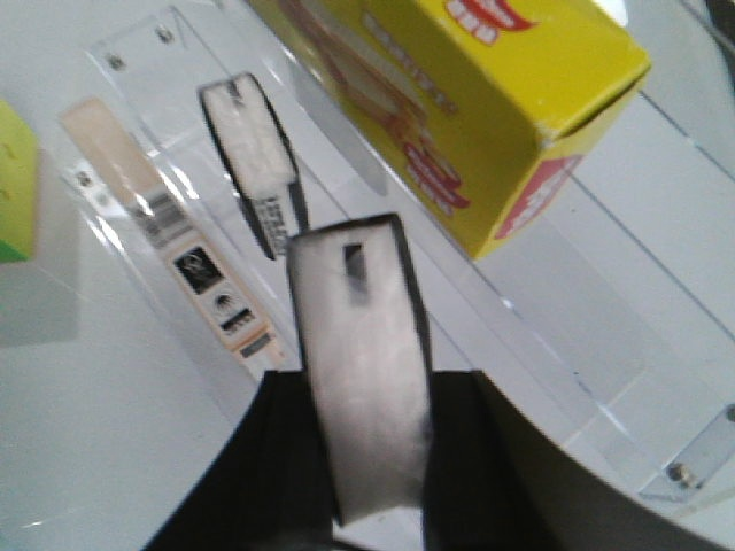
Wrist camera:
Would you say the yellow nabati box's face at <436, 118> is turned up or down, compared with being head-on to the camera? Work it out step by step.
Normal (right, down, forward): x=-0.77, y=0.60, z=-0.24
Result: down

